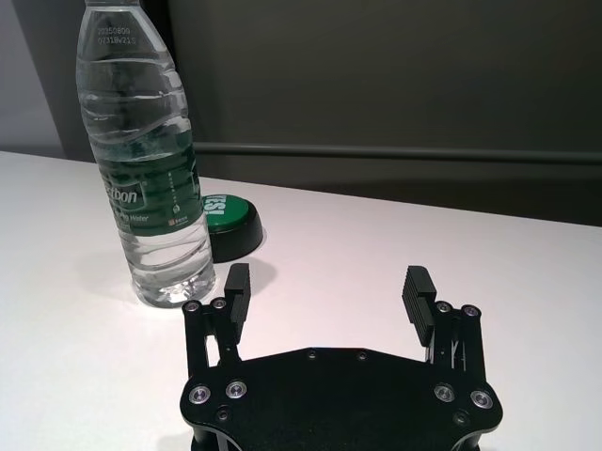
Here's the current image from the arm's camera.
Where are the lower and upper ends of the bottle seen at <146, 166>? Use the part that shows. <182, 304> and <104, 0>
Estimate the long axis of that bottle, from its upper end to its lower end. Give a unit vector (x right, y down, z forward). [0.04, 0.87, 0.48]
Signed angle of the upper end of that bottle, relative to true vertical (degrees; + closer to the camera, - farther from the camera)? -2
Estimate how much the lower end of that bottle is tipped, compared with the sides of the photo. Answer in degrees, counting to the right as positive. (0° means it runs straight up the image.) 14
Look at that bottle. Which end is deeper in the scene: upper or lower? lower
